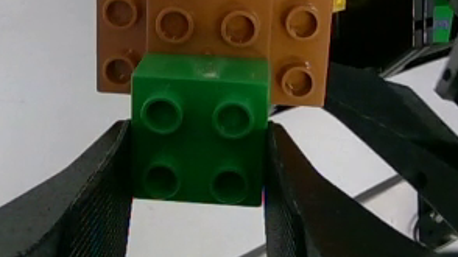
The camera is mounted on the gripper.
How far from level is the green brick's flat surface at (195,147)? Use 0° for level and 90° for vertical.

34°.

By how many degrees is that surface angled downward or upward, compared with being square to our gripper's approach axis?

Up by 38°.

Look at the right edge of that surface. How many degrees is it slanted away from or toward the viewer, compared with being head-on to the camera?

Toward by 7°.

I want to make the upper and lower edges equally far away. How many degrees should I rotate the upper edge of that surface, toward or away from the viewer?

Turn it away from the viewer by 21°.

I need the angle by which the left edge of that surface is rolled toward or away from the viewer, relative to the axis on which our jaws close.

Away by 3°.

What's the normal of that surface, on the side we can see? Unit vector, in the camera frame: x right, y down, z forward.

(-0.06, 0.32, -0.94)

